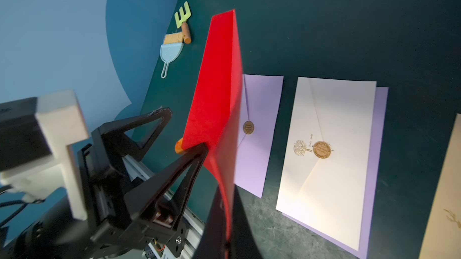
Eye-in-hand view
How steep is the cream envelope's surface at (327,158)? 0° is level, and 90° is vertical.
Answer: 1°
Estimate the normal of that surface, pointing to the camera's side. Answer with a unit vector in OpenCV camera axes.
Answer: (-0.50, -0.12, -0.86)
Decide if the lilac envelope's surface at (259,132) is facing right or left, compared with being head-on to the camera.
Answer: left
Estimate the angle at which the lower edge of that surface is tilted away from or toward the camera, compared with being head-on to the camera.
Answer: toward by 6°
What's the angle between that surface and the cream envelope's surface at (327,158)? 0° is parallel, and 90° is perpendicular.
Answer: 1°
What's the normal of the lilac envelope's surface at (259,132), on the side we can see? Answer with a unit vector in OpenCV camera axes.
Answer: (-0.52, -0.12, -0.85)
